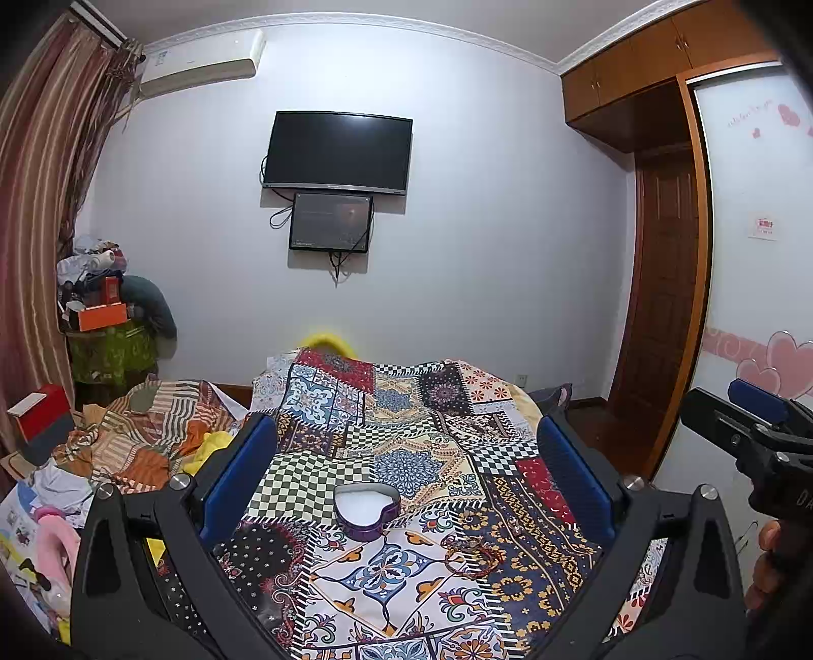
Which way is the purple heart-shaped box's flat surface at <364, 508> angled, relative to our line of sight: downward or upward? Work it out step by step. Normal (right, down, forward): x=-0.01, y=-0.98, z=-0.21
Result: Upward.
